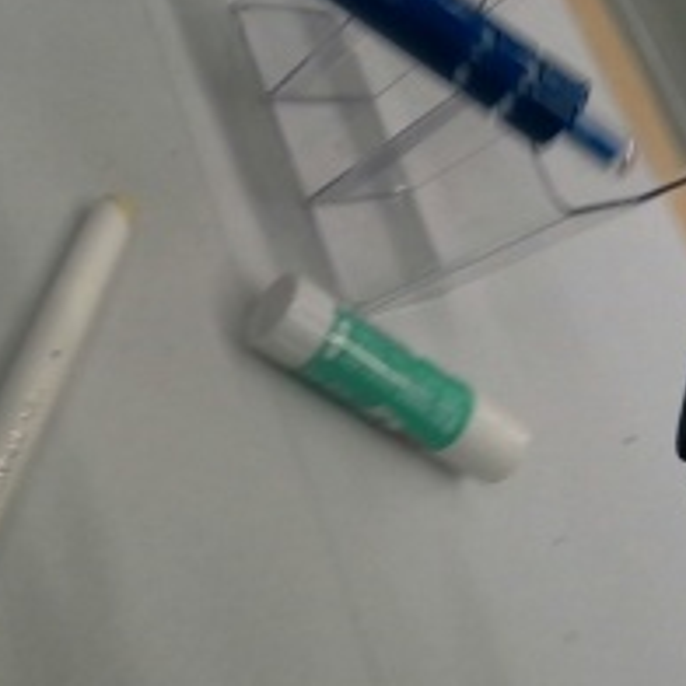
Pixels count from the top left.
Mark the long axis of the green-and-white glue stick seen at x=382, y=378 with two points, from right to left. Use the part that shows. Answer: x=517, y=461 and x=257, y=302
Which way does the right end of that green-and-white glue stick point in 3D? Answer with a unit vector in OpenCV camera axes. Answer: x=0.76, y=0.47, z=0.45
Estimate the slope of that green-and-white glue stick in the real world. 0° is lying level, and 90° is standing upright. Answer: 1°
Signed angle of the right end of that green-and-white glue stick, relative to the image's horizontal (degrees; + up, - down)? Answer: -31
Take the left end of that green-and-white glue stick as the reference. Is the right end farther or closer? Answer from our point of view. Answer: Farther
